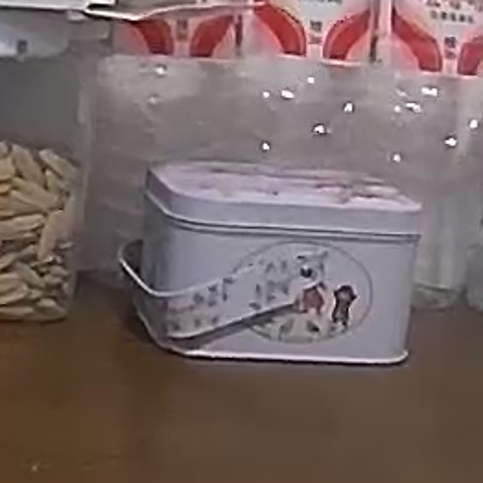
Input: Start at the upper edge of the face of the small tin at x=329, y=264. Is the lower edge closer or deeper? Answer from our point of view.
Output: deeper
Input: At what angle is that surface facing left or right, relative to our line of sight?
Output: right by 19°
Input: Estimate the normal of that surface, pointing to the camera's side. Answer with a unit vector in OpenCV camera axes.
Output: x=0.26, y=0.18, z=-0.95
